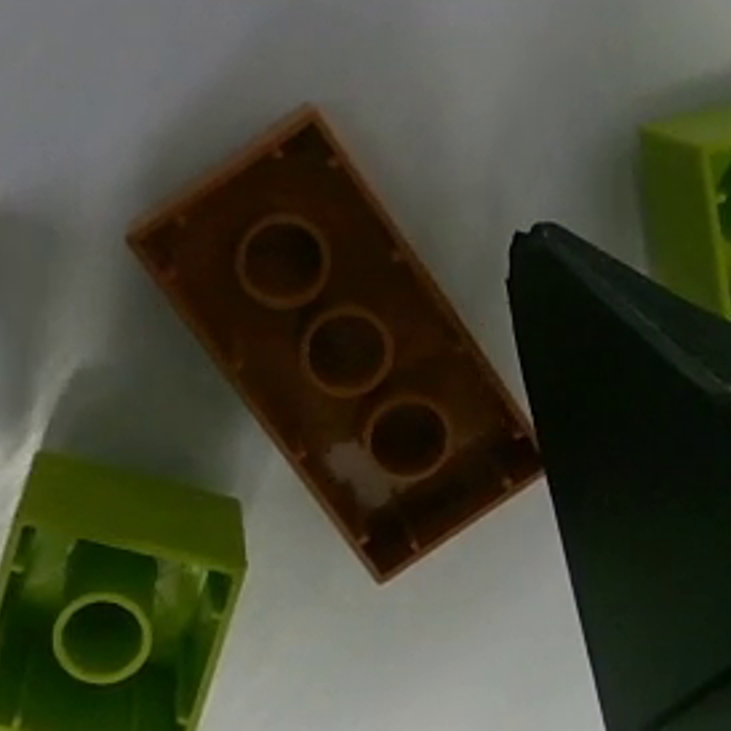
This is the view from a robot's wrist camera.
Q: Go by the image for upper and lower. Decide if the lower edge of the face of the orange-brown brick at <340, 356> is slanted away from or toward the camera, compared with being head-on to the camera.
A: away
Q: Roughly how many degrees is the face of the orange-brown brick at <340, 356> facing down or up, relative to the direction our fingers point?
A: up by 43°
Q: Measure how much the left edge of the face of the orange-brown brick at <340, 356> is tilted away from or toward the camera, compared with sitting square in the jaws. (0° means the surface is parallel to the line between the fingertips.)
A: toward by 5°
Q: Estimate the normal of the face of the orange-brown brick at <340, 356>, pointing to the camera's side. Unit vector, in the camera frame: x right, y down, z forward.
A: [0.18, 0.33, -0.93]
